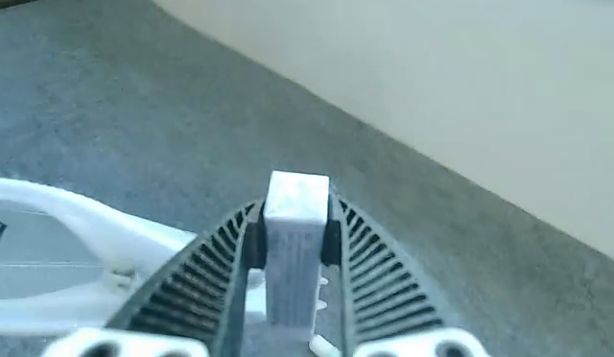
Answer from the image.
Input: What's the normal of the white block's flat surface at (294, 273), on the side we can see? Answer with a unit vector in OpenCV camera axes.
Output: x=-0.03, y=0.62, z=-0.79
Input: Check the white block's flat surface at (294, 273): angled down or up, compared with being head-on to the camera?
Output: down
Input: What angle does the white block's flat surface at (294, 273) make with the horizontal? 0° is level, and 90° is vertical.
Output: 83 deg
